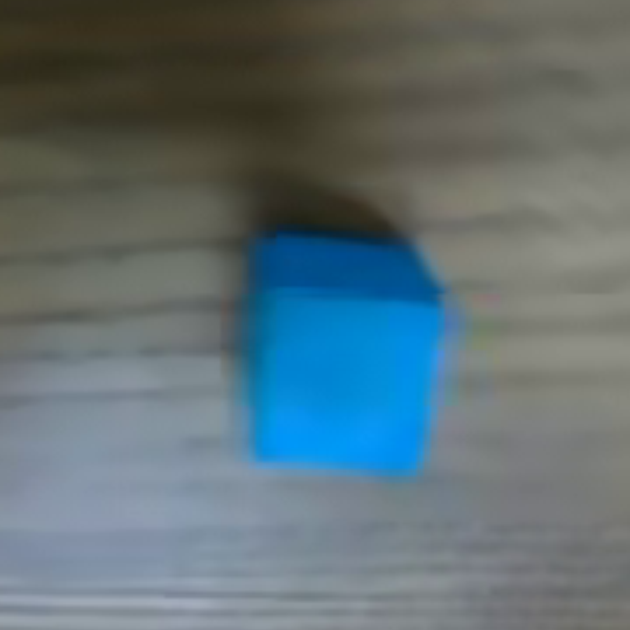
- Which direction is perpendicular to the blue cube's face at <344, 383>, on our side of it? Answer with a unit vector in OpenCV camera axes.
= x=0.08, y=0.27, z=-0.96
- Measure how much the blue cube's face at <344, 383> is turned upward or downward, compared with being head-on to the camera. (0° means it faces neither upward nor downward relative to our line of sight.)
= 19 deg down
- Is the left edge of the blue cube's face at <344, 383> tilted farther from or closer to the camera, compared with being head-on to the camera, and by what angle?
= 6 deg closer
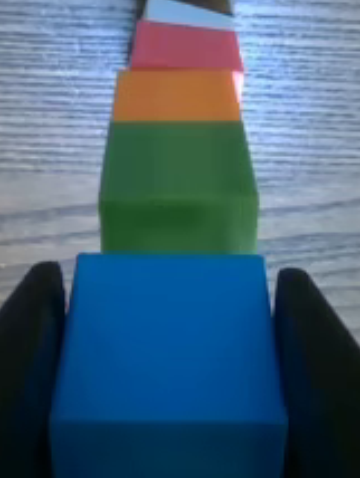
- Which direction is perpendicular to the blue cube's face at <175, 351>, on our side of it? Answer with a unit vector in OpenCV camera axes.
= x=0.02, y=-0.69, z=-0.72
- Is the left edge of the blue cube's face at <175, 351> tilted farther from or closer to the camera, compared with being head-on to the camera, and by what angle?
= 1 deg closer
